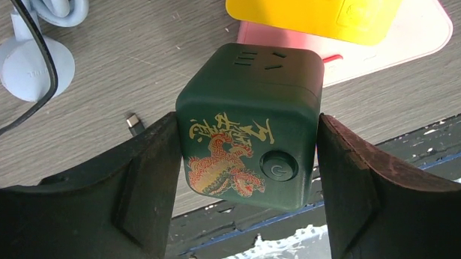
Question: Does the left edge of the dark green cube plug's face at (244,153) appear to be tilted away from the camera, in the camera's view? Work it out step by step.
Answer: Normal (right, down, forward): x=-0.28, y=0.55, z=-0.79
Result: Yes.

